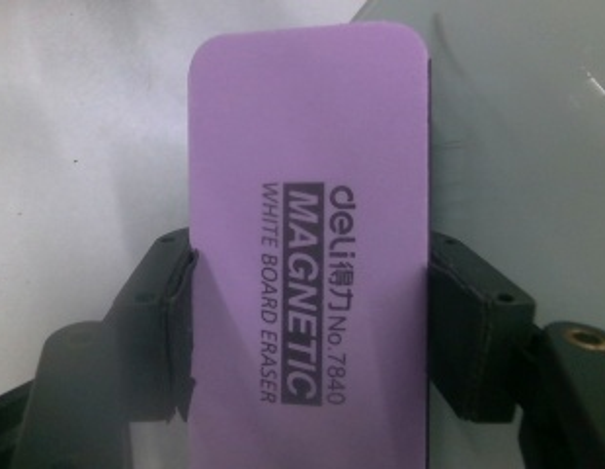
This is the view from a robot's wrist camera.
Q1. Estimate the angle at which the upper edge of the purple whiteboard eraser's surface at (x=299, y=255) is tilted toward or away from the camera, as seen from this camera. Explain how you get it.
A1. Normal (right, down, forward): (-0.05, 0.02, -1.00)
Result: Toward by 4°.

